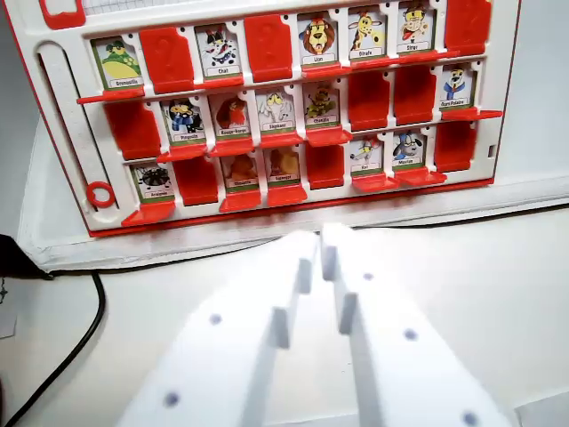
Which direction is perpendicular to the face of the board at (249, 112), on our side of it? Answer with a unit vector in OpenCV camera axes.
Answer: (0.07, 0.44, -0.90)
